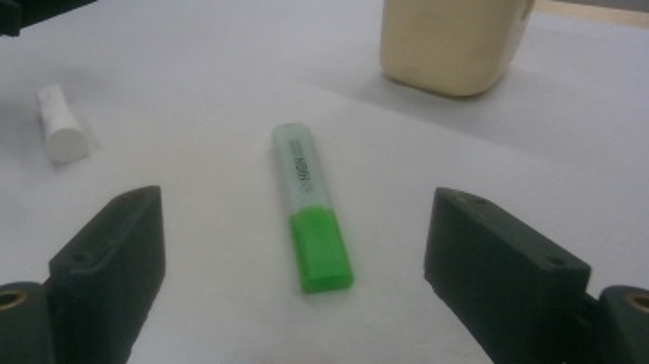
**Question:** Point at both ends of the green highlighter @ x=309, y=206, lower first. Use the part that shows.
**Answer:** x=332, y=290 and x=288, y=124

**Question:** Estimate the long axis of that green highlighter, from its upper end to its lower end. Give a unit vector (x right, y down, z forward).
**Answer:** (0.22, 0.68, -0.70)

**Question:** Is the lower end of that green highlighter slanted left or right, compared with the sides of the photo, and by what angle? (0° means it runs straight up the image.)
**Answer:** 15 degrees right.

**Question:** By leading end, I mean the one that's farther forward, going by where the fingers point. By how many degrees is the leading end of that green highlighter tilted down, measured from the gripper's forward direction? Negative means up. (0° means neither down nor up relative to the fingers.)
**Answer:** -26

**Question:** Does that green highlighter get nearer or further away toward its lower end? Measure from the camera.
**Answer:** Nearer.

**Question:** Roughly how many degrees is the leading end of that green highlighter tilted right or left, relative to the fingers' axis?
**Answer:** 6 degrees left.

